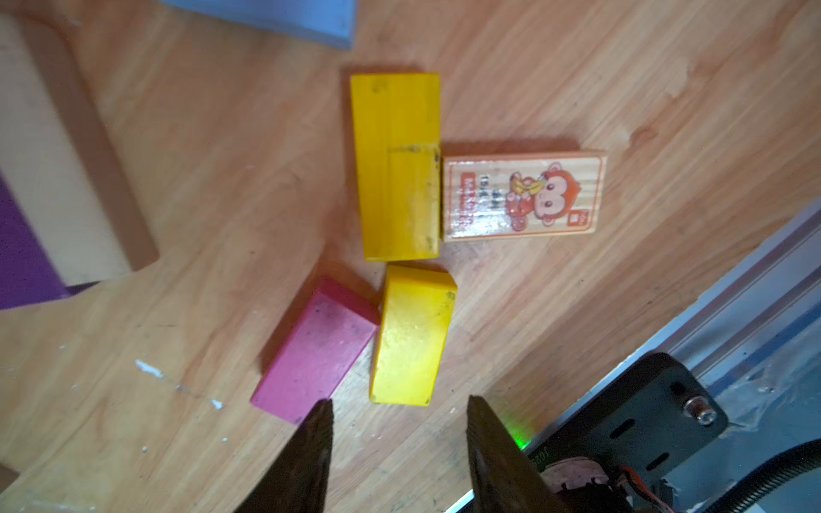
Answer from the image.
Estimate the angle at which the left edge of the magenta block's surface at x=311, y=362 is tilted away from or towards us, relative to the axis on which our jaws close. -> towards us by 7°
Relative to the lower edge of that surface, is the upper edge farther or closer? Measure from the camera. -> closer
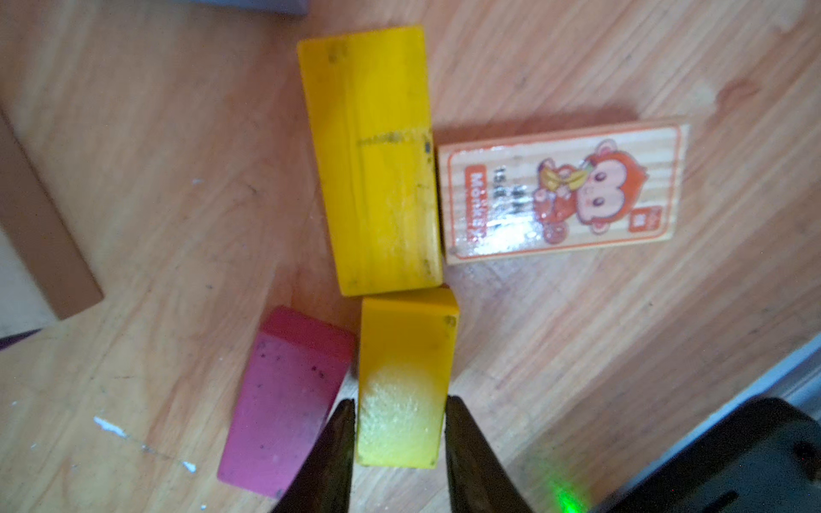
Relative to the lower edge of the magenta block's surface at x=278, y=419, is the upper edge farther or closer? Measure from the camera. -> closer
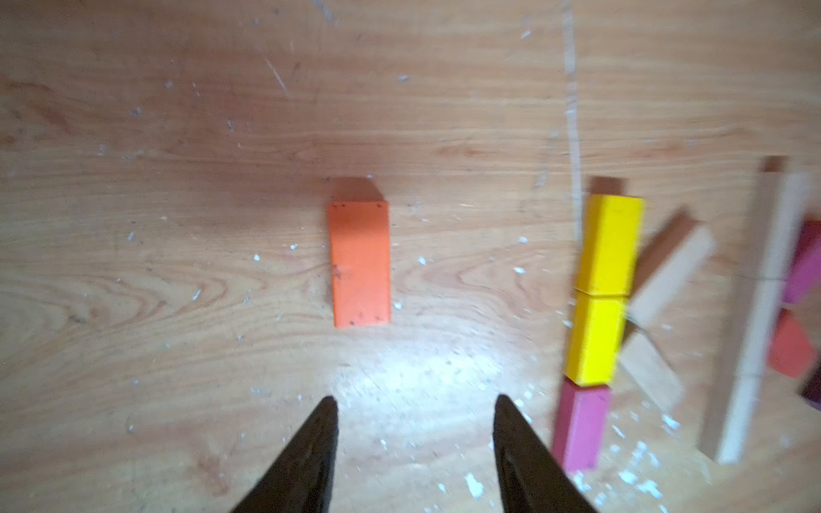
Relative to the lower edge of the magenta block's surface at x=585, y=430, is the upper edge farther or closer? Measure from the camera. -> closer
